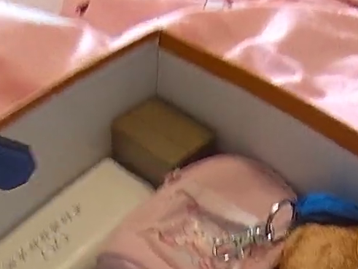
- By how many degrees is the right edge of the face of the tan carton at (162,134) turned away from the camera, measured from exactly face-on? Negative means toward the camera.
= 1
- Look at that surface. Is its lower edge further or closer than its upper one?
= closer
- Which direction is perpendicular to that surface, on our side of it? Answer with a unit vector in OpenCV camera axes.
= x=0.03, y=-0.73, z=-0.68
